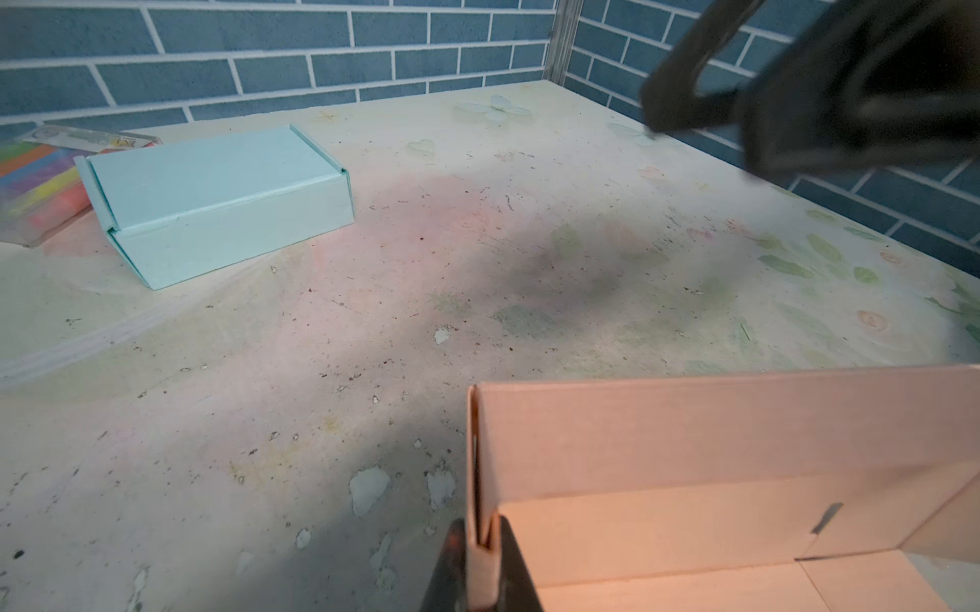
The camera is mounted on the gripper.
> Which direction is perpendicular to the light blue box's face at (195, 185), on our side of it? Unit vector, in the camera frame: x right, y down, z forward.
[0.15, -0.71, -0.69]
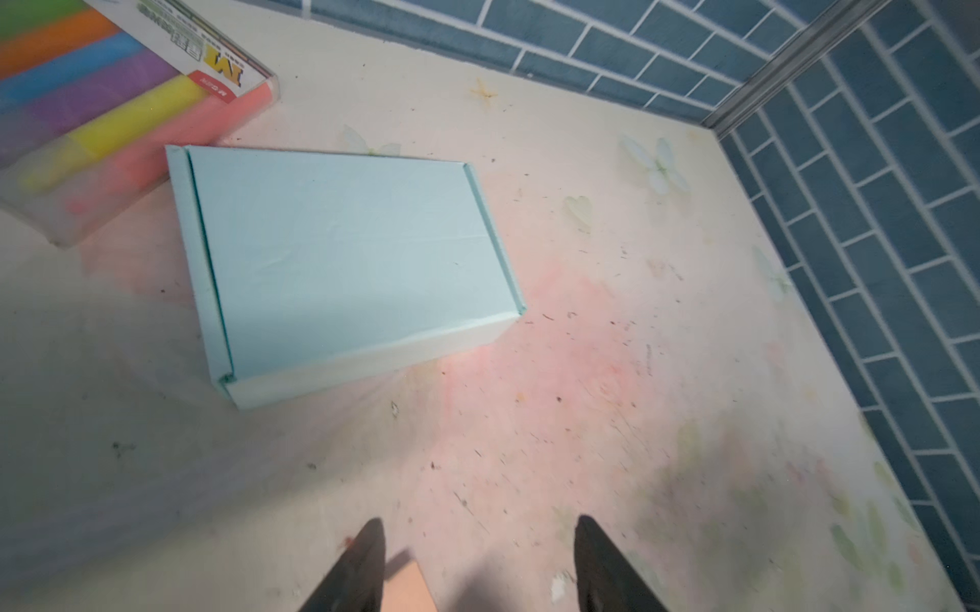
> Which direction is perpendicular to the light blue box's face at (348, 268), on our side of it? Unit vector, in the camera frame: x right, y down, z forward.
[0.46, -0.40, -0.79]
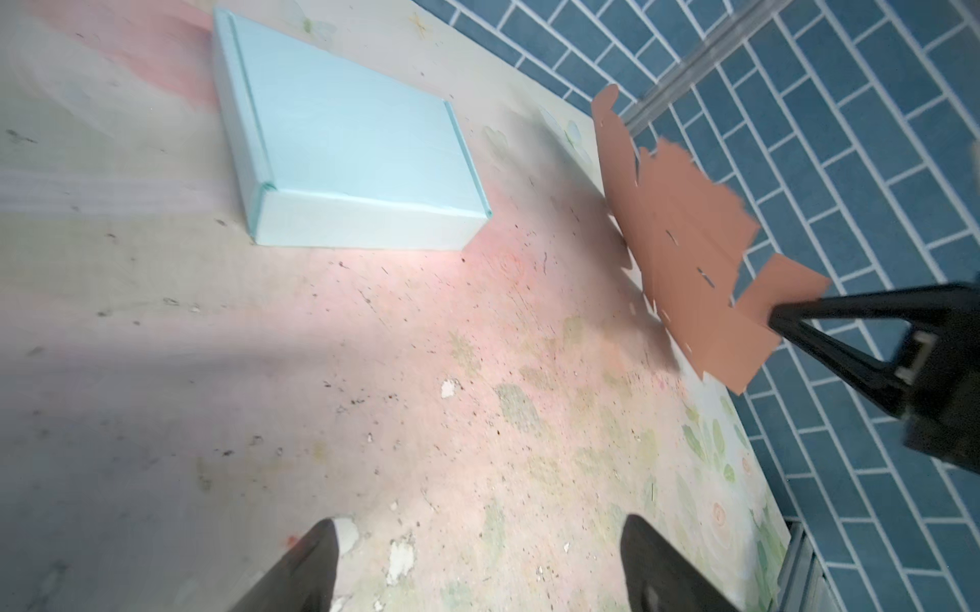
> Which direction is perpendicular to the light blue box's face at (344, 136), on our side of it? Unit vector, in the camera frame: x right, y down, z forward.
[0.63, -0.41, -0.66]
